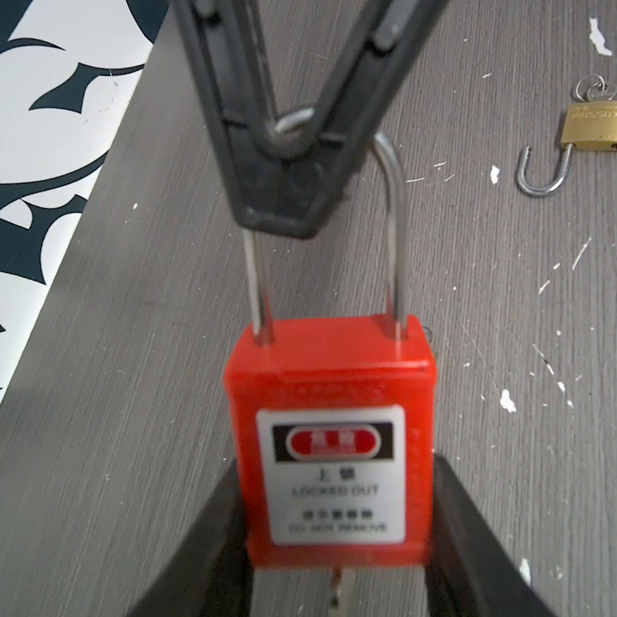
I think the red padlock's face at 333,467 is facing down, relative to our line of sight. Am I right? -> Yes
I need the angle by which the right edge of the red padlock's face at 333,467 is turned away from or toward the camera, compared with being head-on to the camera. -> Toward by 3 deg
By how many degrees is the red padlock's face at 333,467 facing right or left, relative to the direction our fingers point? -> Left by 2 deg
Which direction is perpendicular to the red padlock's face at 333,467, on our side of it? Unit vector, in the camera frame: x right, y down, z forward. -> [-0.10, 0.36, -0.93]
